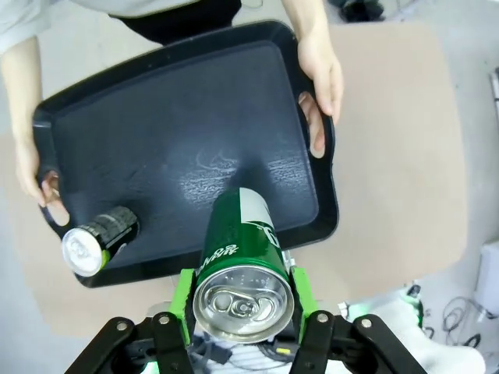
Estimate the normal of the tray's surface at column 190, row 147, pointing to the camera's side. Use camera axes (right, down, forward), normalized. x=0.02, y=0.15, z=-0.99
